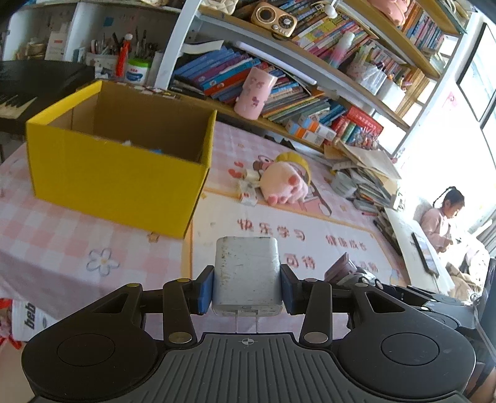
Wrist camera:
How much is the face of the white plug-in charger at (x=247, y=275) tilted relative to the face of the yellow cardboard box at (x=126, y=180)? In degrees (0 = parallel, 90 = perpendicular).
81°

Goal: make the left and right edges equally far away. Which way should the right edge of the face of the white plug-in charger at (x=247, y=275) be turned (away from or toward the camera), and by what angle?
turn it away from the camera by 1°

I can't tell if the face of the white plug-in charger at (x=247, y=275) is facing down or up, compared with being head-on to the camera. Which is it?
up

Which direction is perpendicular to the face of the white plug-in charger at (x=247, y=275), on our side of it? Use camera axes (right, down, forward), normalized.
x=-0.01, y=-0.66, z=-0.75

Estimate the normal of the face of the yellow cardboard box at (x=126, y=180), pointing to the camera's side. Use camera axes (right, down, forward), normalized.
x=0.08, y=0.64, z=-0.77

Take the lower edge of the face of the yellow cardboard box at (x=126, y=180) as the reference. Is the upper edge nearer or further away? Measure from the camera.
nearer

